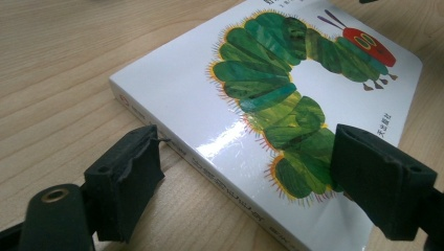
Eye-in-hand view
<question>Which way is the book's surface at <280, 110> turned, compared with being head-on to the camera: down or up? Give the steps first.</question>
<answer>Normal (right, down, forward): [0.22, -0.48, -0.85]
Result: up</answer>
